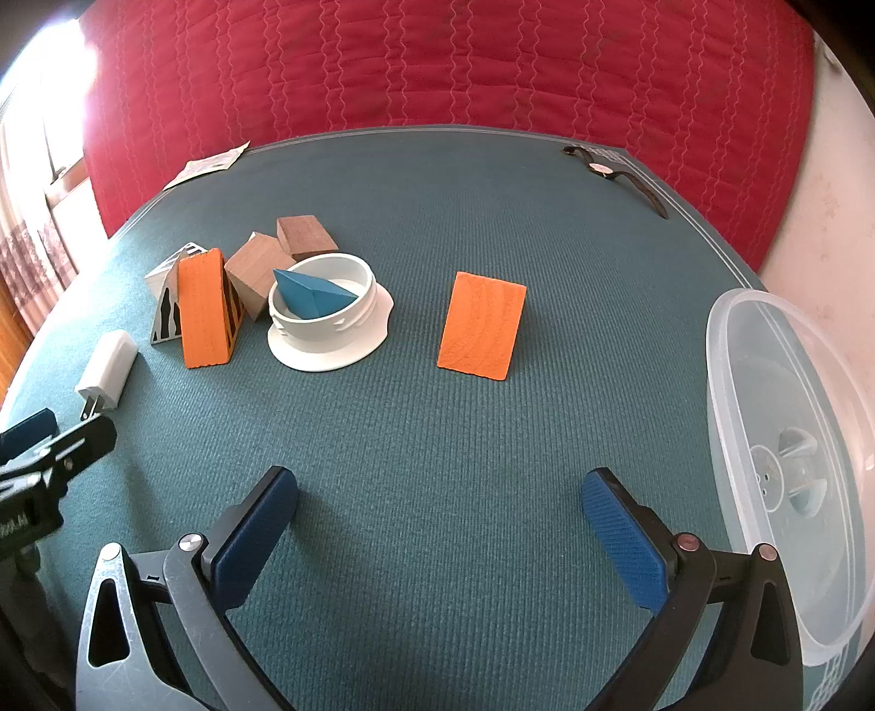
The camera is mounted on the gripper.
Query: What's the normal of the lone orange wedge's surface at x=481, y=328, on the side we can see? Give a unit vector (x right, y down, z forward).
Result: (-0.15, 0.11, -0.98)
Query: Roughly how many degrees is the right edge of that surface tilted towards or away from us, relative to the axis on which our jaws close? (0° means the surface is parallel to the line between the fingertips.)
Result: towards us by 9 deg
